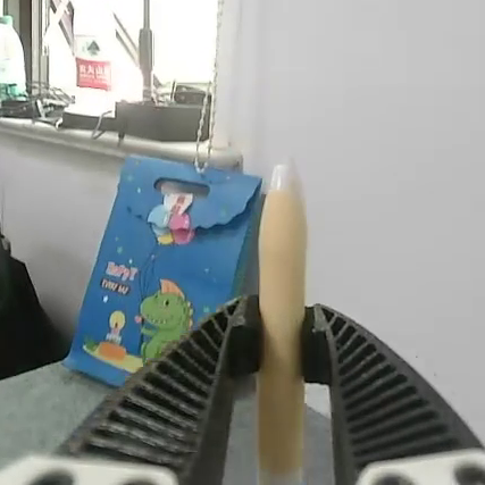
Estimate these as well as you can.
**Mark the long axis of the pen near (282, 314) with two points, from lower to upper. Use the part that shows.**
(280, 484) and (284, 165)

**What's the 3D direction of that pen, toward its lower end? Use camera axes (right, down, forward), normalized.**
(0.00, 0.98, 0.18)

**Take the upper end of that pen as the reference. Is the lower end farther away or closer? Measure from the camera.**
Farther away.

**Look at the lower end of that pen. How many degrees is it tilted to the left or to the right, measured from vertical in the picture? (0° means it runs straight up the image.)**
Left by 1 deg.

